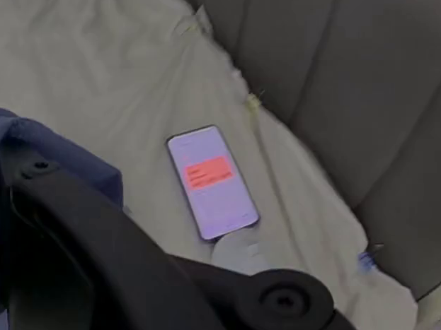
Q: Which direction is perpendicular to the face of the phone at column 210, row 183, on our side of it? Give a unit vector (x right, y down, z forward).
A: x=0.19, y=-0.51, z=-0.84
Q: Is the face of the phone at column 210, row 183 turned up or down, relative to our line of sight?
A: Up
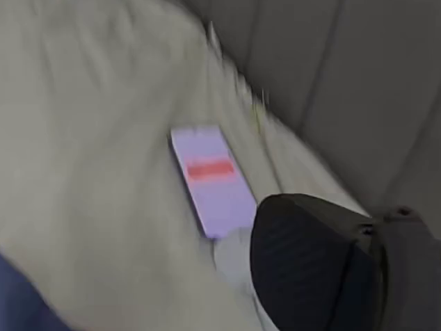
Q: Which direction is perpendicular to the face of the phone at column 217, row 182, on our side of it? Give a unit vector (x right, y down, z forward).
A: x=0.22, y=-0.66, z=-0.71
